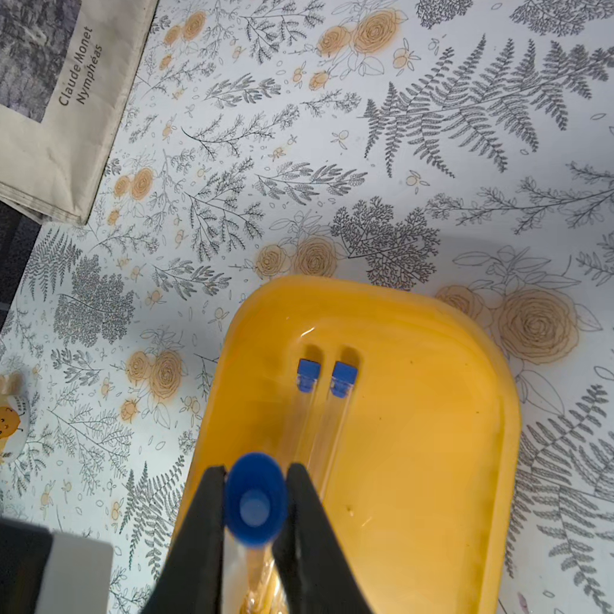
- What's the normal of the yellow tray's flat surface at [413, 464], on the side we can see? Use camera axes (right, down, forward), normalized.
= [-0.44, -0.19, -0.88]
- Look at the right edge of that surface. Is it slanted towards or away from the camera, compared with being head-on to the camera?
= towards
